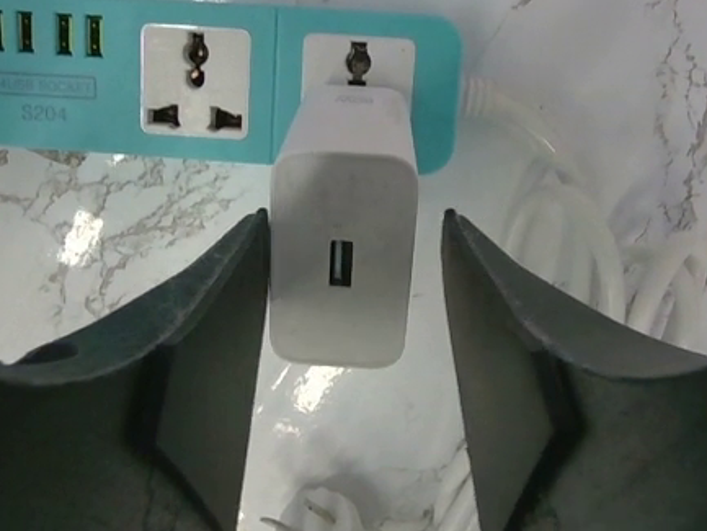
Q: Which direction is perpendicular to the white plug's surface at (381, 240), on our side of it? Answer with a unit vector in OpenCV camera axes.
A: x=-0.05, y=0.39, z=-0.92
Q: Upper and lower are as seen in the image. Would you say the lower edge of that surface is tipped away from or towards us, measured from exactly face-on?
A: away from us
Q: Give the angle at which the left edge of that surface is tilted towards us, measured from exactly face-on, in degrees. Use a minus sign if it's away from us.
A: 0
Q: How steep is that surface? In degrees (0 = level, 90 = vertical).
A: 2 deg
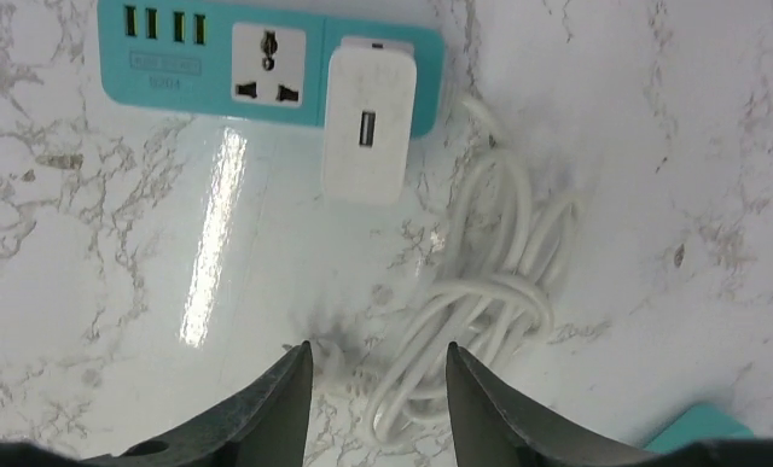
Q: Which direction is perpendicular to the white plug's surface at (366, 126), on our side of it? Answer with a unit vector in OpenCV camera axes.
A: x=0.03, y=0.20, z=-0.98
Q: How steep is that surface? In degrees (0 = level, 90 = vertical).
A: 2 deg
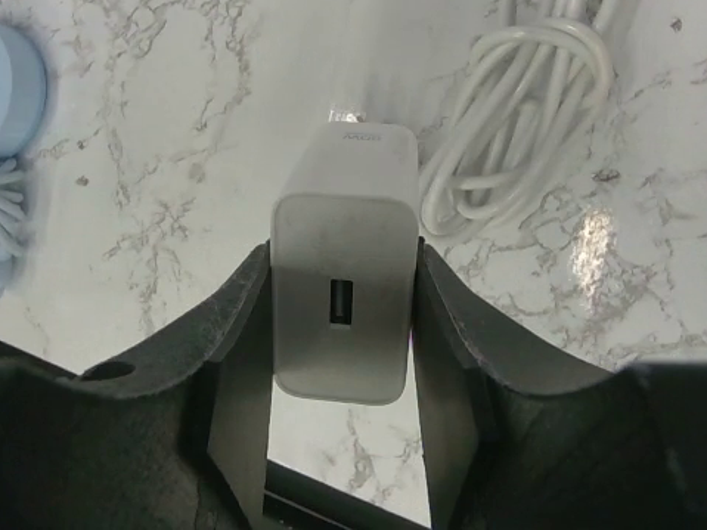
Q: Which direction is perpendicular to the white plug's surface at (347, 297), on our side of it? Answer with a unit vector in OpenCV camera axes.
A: x=-0.09, y=0.46, z=-0.88
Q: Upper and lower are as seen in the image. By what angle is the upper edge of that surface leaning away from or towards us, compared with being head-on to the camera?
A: towards us by 31 deg
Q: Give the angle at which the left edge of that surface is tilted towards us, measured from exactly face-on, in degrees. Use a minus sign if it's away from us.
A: -7
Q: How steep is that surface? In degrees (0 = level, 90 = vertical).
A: 20 deg
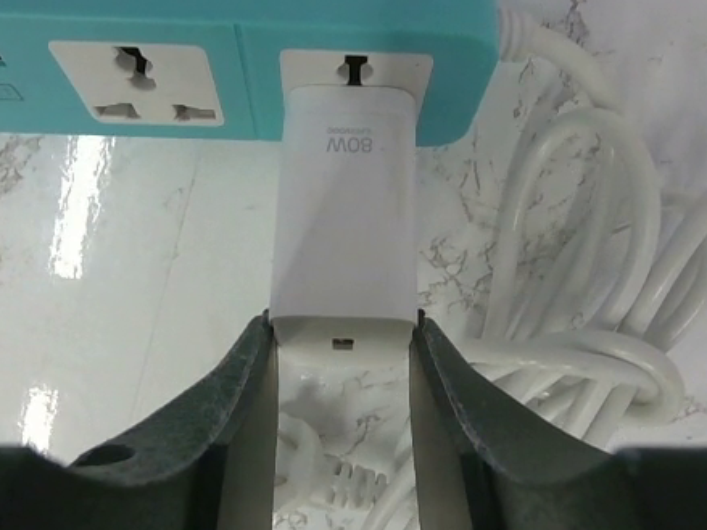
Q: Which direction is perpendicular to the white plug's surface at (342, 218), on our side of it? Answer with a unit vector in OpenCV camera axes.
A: x=-0.02, y=-0.22, z=-0.97
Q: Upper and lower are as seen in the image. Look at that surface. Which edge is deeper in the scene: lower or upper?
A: the upper edge
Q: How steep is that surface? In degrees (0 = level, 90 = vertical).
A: 38 deg
